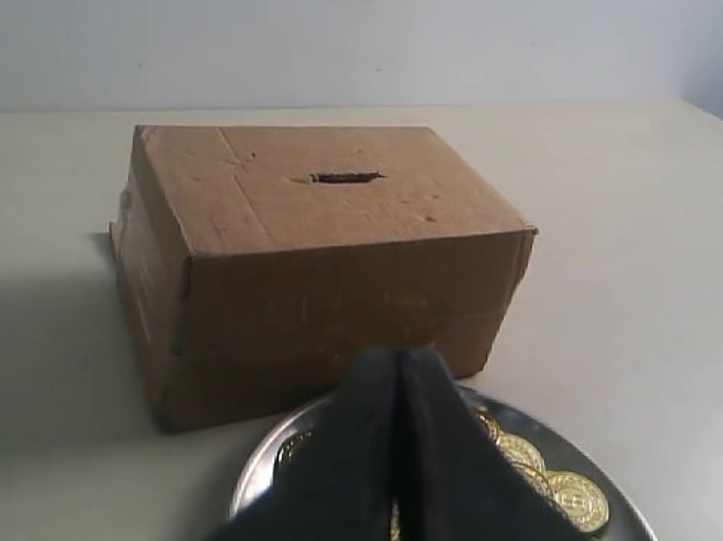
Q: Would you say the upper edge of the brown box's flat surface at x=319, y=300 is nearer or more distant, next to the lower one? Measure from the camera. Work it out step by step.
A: Normal (right, down, forward): [0.42, 0.56, -0.71]
Result: Nearer
